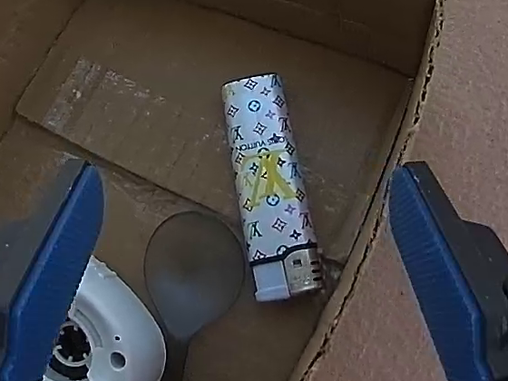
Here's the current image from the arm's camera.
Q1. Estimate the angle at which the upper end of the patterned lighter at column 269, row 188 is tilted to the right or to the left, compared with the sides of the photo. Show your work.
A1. Ends: upper column 250, row 75; lower column 288, row 299
Result: To the left by 10 degrees

